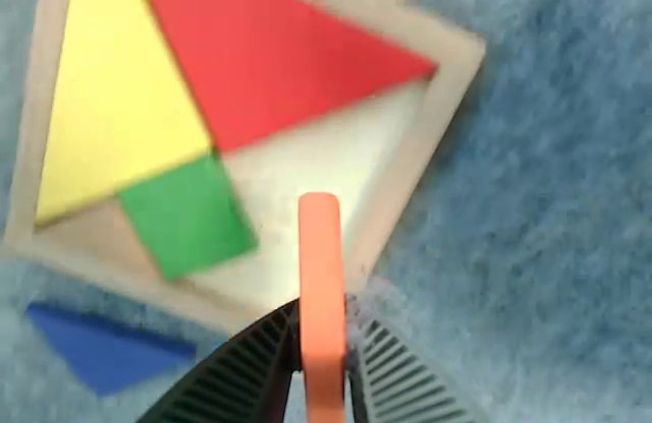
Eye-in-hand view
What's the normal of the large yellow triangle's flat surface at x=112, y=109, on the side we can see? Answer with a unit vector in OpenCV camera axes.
[-0.08, 0.32, -0.94]

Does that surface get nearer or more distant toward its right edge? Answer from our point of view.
nearer

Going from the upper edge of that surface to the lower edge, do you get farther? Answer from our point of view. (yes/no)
yes

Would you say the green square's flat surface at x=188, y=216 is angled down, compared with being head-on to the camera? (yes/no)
yes

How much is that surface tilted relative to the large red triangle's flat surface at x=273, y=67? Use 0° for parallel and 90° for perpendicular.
1°

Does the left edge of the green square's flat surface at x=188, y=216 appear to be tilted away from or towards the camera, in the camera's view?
away from the camera

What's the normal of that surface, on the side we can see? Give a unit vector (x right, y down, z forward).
[-0.08, 0.34, -0.94]

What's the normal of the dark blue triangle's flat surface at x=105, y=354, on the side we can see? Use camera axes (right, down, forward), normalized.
[-0.04, 0.34, -0.94]

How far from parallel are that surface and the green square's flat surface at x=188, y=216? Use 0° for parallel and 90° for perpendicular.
2°

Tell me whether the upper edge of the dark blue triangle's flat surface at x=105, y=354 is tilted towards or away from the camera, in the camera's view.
towards the camera

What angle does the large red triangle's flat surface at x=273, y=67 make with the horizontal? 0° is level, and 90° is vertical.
3°

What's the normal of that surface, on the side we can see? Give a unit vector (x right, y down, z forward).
[-0.07, 0.32, -0.94]

